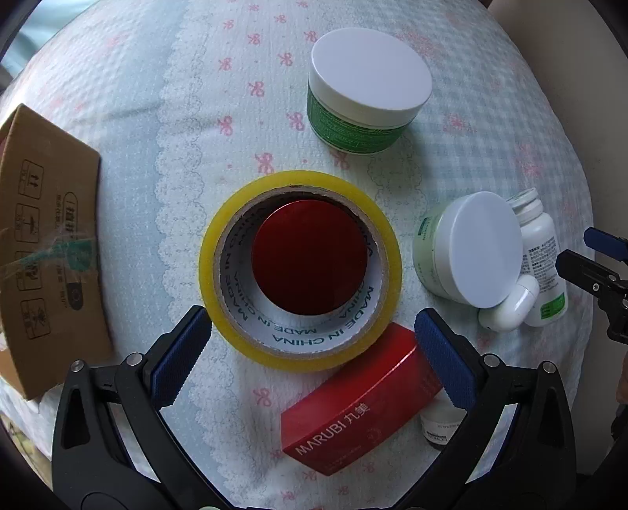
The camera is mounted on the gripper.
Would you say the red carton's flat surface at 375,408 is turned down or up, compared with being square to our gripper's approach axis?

up

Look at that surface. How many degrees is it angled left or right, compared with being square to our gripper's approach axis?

right by 5 degrees

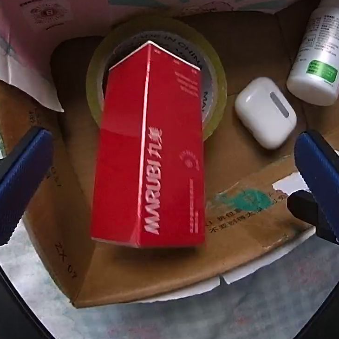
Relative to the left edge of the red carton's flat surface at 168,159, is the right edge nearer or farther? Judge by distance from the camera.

farther

